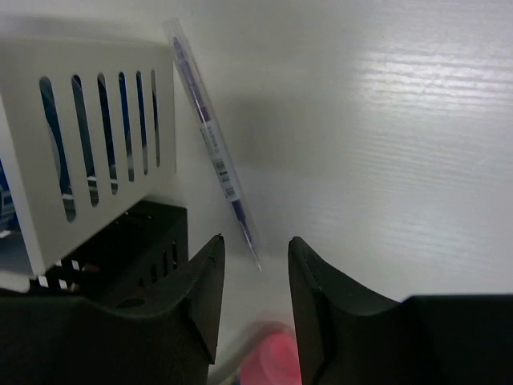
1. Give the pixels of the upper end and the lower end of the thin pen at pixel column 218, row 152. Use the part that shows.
column 171, row 19 and column 260, row 269
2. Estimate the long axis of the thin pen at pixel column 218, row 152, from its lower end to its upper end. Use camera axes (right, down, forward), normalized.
[-0.30, -0.90, -0.31]
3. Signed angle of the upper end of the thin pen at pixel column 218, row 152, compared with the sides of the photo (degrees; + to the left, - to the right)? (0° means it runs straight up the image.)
20
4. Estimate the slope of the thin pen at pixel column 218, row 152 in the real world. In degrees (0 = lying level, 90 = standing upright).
0 degrees
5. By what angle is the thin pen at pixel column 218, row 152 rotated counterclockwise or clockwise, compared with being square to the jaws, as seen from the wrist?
19 degrees CCW
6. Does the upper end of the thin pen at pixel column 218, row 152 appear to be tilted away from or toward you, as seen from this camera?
toward
